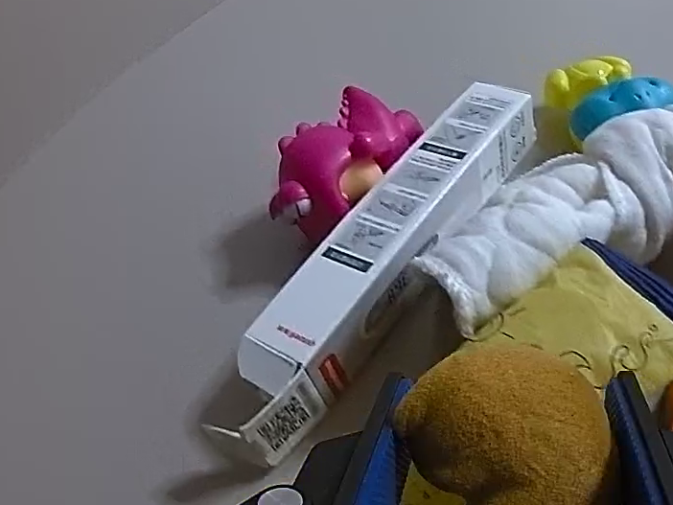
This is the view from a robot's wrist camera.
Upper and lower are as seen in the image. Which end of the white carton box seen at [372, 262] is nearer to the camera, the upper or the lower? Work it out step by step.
Ends: upper [514, 84]; lower [240, 446]
Axis, lower to upper (right, down, forward): (0.58, -0.71, 0.41)
Result: The lower end
